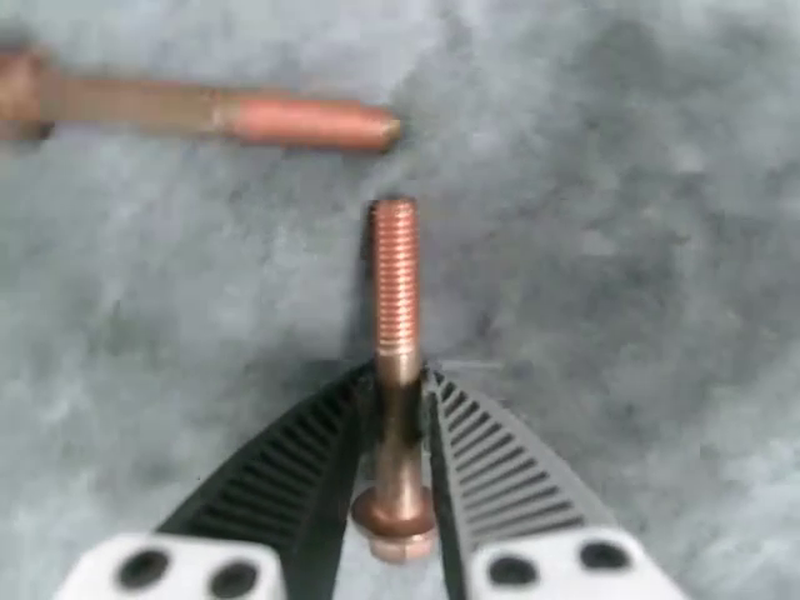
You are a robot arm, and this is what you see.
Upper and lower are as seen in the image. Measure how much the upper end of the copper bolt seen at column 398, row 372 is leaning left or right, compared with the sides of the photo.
left by 1°
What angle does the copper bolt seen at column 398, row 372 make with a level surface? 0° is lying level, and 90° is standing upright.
6°
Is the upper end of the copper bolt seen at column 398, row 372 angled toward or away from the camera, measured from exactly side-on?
toward the camera
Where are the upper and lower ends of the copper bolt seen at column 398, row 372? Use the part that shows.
column 394, row 199 and column 401, row 561
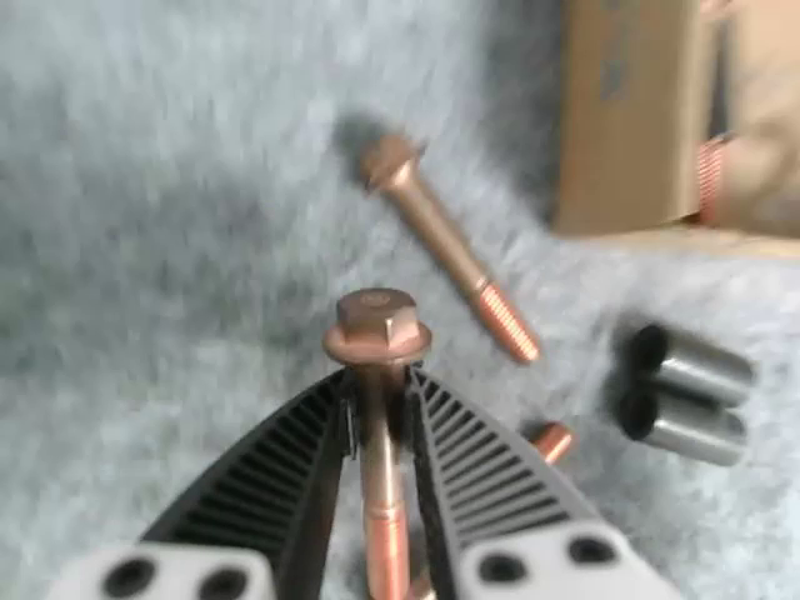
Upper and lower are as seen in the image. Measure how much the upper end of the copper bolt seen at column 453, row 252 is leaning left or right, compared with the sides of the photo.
left by 37°
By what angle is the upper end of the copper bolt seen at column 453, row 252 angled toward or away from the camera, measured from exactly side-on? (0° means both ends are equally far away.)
toward the camera by 14°
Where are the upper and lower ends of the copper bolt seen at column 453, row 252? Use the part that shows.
column 373, row 144 and column 533, row 360
